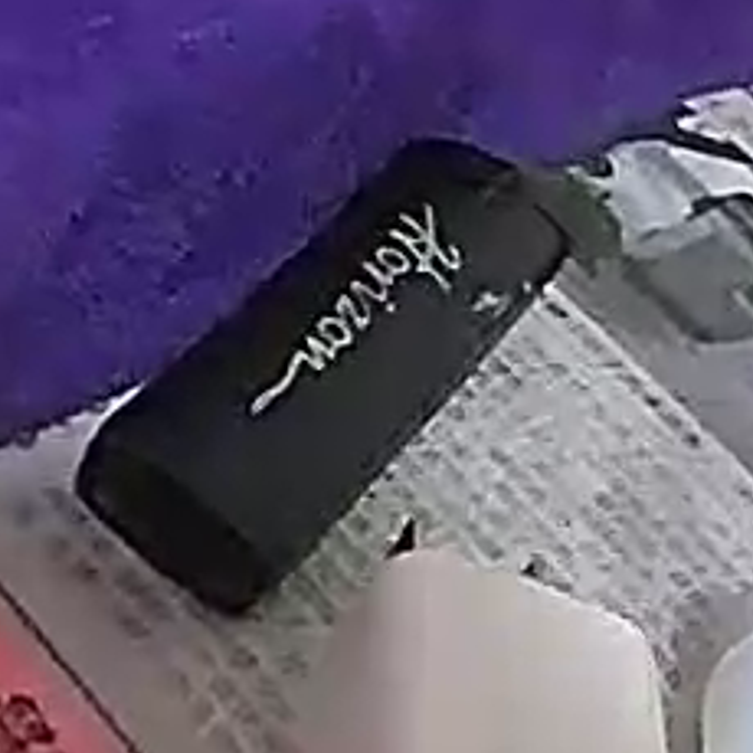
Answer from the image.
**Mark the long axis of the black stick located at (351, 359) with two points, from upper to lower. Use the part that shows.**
(558, 146) and (137, 570)

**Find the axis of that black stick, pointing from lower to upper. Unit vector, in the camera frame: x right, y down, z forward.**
(0.44, -0.44, 0.78)

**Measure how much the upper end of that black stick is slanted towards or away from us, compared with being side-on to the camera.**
53° away from us

